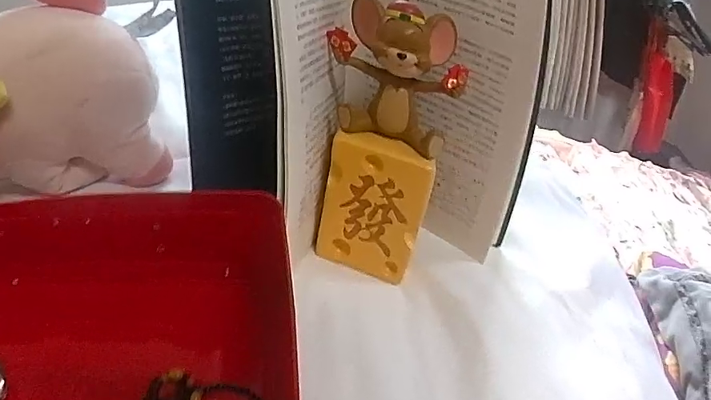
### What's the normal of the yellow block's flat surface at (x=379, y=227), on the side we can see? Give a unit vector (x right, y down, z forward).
[-0.18, 0.41, -0.89]

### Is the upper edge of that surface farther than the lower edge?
No.

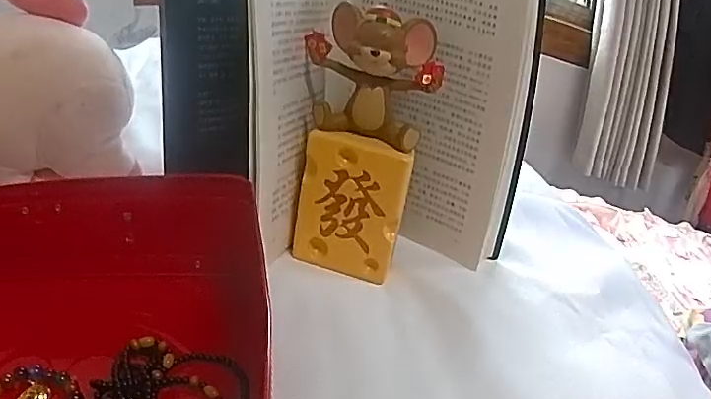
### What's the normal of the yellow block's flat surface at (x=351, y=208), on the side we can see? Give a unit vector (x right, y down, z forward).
[-0.18, 0.27, -0.95]

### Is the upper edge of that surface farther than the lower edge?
No.

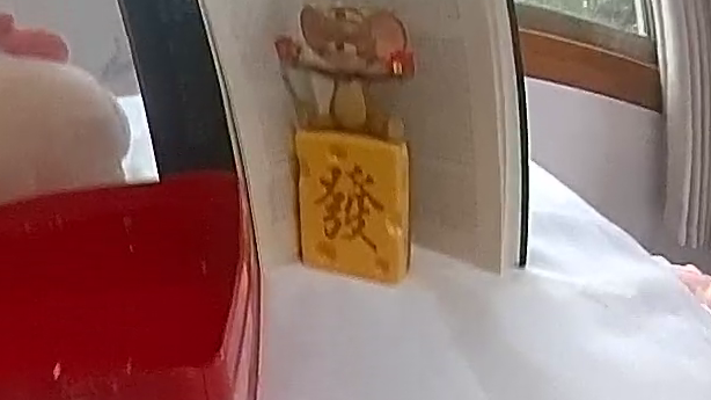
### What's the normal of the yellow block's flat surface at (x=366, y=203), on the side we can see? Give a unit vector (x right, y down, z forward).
[-0.26, 0.17, -0.95]

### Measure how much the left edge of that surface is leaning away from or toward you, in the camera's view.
Away by 14°.

